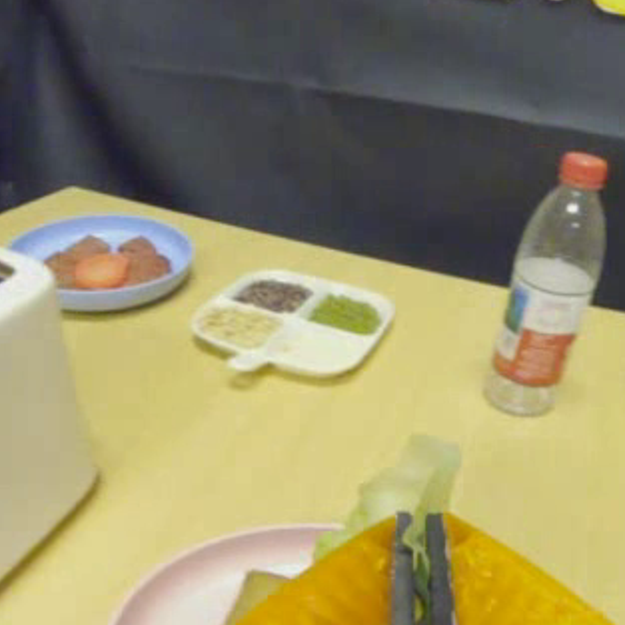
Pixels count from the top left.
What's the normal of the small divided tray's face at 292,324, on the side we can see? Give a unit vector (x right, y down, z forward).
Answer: (0.11, -0.86, -0.49)
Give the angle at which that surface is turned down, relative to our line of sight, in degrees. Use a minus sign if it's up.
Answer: -59
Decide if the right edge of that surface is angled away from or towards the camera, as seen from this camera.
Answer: away
